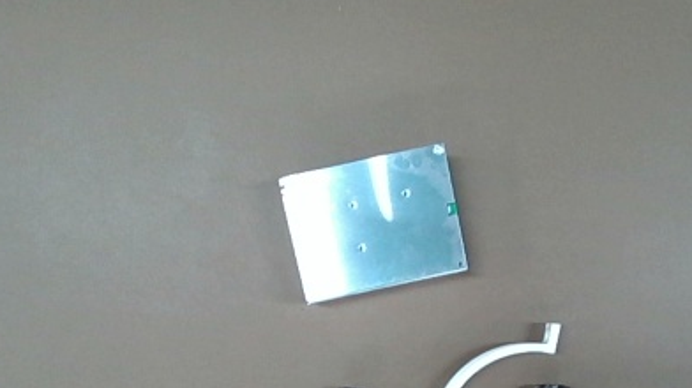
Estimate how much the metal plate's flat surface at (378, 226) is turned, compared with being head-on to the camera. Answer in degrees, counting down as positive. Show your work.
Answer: Normal (right, down, forward): x=-0.03, y=-0.10, z=-0.99
Result: -3
